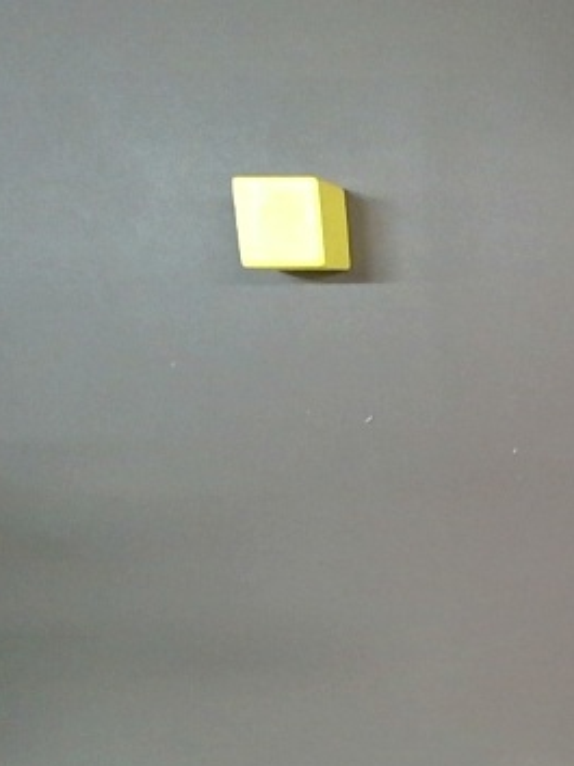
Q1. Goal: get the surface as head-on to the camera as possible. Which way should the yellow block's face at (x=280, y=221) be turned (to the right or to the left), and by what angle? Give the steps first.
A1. Normal (right, down, forward): (-0.35, 0.12, -0.93)
Result: turn it 21° right

